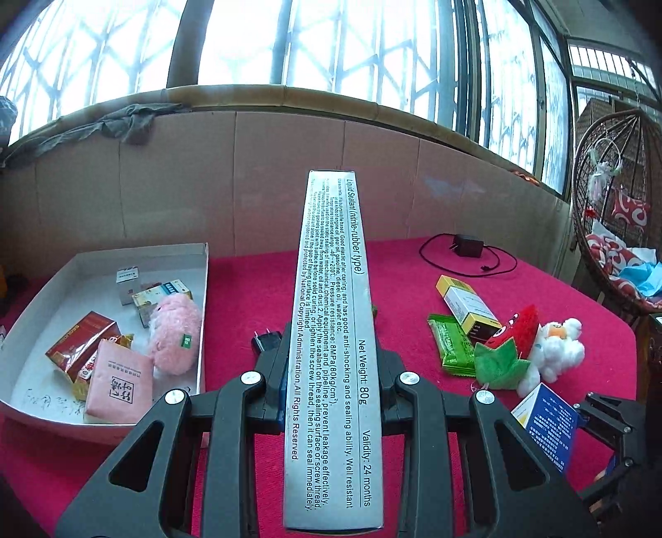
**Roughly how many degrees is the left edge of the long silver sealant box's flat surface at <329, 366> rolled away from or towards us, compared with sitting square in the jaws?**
3° away from us

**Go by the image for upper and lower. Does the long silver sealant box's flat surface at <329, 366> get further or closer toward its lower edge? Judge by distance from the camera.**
closer

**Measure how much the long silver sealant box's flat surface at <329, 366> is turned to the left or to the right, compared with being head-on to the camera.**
2° to the left

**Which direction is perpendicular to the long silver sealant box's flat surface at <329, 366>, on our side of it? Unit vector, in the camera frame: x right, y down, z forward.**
x=-0.03, y=-0.63, z=-0.78

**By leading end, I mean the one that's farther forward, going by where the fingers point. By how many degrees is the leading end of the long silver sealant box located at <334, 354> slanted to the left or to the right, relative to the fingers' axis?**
0°

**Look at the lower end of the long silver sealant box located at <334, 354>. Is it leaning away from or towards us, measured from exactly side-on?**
towards us

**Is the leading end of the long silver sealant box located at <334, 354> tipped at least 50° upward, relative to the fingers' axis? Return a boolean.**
false

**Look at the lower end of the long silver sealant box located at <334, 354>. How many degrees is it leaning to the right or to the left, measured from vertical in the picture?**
0°

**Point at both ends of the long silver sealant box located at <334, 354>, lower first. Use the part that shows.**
<334, 534> and <331, 170>

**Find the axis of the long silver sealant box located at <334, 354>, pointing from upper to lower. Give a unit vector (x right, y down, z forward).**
x=0.00, y=0.77, z=-0.63

